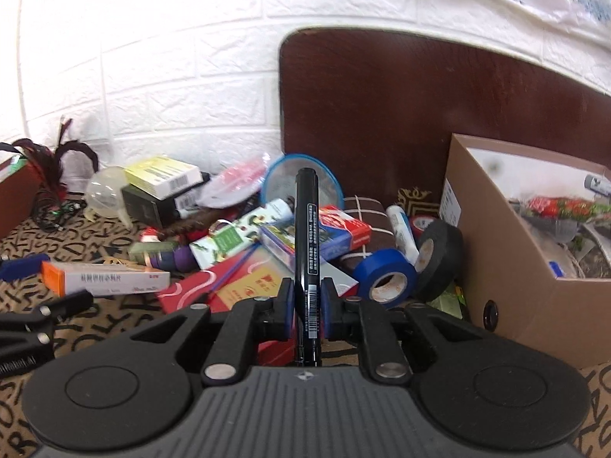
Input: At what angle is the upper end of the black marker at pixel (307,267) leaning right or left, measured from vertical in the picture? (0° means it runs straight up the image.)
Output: 1° left
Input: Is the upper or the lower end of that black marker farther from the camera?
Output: upper
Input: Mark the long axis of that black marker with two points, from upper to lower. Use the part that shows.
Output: (305,167) and (309,367)
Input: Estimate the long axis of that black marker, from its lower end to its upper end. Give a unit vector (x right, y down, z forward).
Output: x=-0.02, y=-0.85, z=0.52
